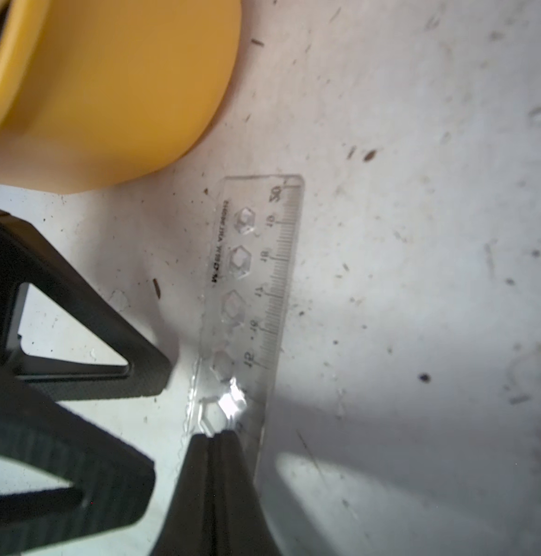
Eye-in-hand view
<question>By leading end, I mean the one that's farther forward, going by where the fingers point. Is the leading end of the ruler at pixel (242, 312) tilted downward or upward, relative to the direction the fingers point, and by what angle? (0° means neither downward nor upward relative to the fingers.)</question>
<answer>Up by 67 deg.</answer>
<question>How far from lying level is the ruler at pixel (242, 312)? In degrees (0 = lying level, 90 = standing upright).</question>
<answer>0 deg.</answer>
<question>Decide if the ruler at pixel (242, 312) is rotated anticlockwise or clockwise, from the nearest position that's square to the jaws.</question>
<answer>Clockwise.</answer>
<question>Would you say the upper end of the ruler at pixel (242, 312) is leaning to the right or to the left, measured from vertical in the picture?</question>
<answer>Right.</answer>
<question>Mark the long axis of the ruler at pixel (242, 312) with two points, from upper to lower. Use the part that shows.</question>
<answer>(264, 171) and (218, 466)</answer>
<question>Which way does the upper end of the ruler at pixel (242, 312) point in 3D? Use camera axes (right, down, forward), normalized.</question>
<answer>(0.17, -0.98, -0.05)</answer>
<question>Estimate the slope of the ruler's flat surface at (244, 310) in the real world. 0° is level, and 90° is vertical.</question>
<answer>0 deg.</answer>
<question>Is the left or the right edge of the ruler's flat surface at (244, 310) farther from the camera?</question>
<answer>Left.</answer>
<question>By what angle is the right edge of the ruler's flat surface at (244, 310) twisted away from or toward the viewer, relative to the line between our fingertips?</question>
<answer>Toward by 40 deg.</answer>
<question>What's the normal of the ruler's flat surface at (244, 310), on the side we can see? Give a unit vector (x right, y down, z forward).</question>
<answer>(-0.49, -0.04, -0.87)</answer>
